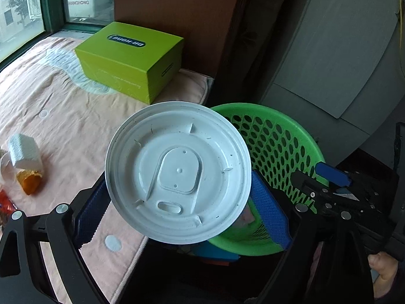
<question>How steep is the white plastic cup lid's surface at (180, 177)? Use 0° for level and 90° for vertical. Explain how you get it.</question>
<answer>Normal (right, down, forward): (0.11, -0.32, -0.94)
Up: (0.20, -0.49, -0.85)
Result: 13 deg</answer>
